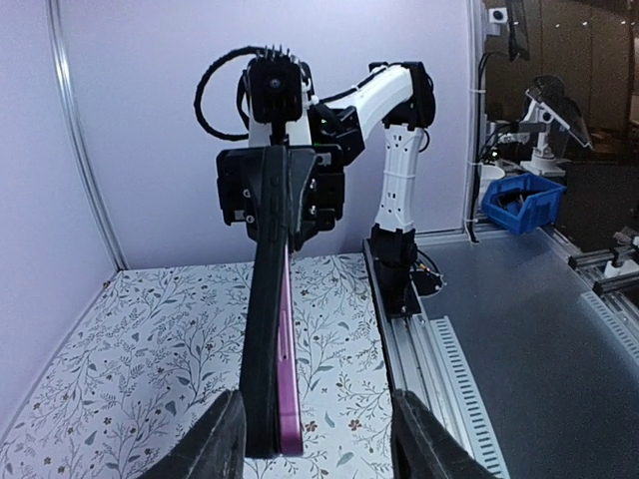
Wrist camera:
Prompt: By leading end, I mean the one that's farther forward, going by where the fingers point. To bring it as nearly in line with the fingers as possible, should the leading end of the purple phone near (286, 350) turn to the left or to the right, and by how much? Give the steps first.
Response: Ends: upper (284, 246); lower (290, 455)
Axis, lower to upper (right, down, forward): (-0.07, -0.84, 0.55)
Fingers: (0.00, -0.44, 0.90)
Result: turn it right by 4 degrees

